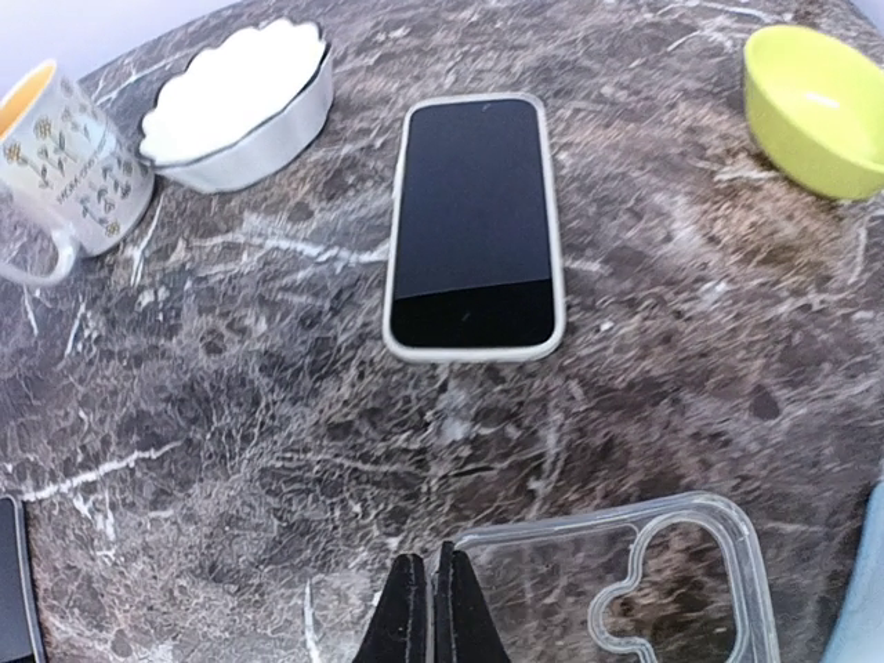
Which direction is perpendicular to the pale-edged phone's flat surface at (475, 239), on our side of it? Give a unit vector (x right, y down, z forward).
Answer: (-0.19, -0.37, -0.91)
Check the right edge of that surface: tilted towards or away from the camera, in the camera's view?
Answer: Towards.
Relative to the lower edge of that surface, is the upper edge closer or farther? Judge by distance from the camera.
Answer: Farther.
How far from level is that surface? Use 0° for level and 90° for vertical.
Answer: 1 degree.
